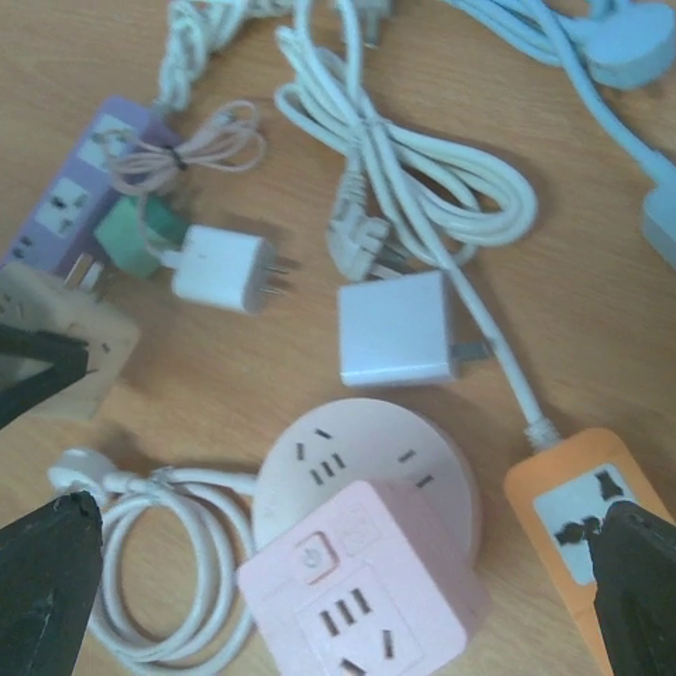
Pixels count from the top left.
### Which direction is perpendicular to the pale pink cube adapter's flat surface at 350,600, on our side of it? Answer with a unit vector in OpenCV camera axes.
[-0.36, -0.23, -0.90]

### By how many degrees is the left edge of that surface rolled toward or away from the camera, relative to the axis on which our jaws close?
20° away from the camera

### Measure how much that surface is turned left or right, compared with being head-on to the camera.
20° left

